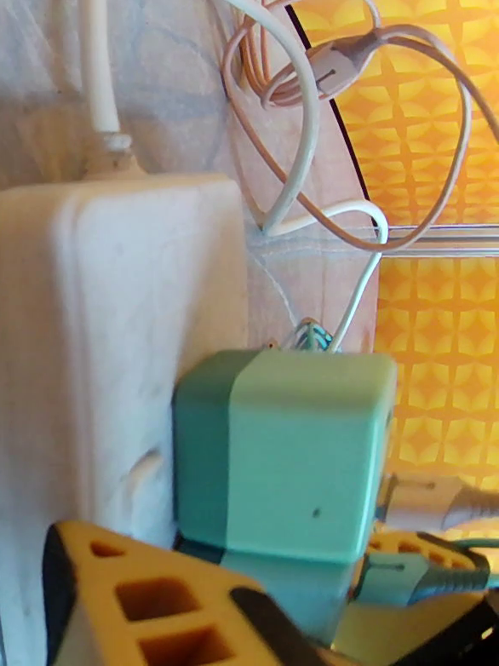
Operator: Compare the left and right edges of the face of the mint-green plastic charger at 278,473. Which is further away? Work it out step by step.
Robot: Normal (right, down, forward): (-0.20, 0.35, -0.91)
Result: Left.
